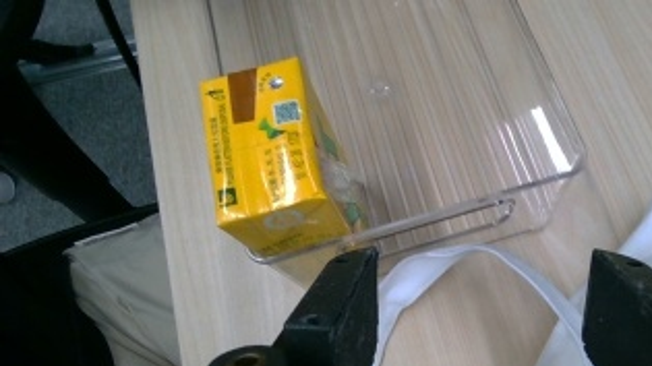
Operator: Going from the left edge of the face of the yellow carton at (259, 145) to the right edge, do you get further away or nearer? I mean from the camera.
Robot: nearer
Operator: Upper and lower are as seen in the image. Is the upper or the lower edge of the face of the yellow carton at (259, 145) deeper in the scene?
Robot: the upper edge
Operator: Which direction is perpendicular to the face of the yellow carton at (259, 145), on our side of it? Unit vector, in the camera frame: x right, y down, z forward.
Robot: (-0.27, -0.41, -0.87)
